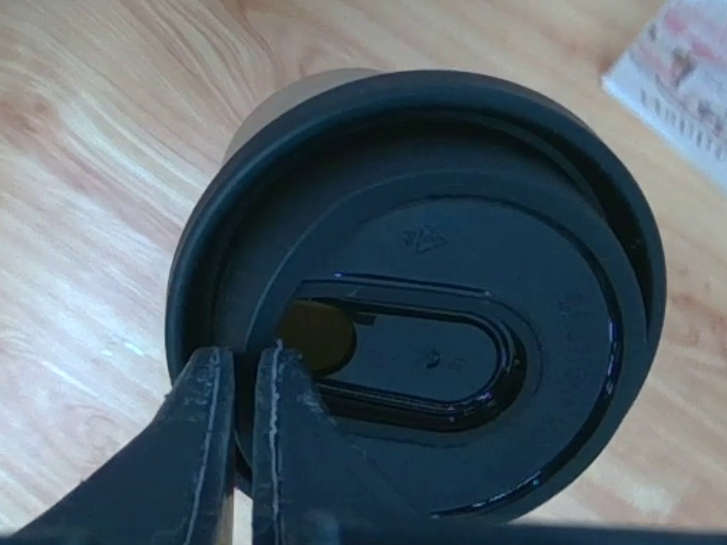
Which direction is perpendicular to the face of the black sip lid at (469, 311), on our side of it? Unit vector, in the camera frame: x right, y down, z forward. x=0.07, y=0.42, z=-0.91
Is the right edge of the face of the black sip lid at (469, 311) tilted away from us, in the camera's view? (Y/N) Y
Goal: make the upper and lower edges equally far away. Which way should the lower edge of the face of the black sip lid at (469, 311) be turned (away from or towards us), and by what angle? turn it towards us by 28 deg
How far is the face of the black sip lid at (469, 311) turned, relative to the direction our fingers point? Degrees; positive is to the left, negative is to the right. 2
